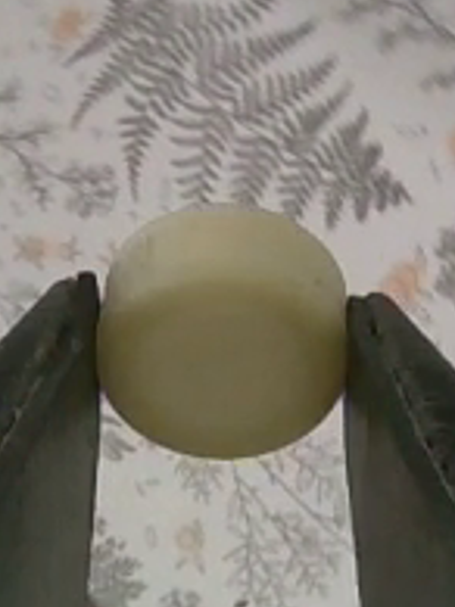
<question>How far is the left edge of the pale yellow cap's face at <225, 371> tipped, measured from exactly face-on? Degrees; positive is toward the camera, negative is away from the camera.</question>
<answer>1</answer>
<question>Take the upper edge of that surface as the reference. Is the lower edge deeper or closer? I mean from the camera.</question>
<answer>Deeper</answer>
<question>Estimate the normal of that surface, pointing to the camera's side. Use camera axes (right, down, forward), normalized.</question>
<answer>(0.02, 0.59, -0.81)</answer>
